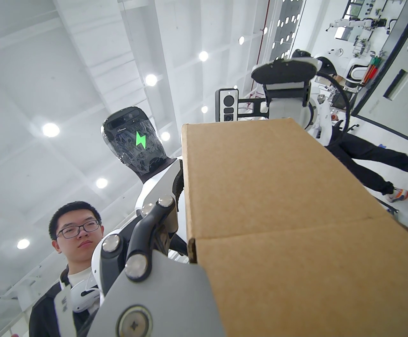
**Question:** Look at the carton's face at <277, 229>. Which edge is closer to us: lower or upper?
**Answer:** The lower edge

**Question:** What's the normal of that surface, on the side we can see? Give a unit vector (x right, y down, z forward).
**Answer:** x=-0.01, y=-0.66, z=-0.75

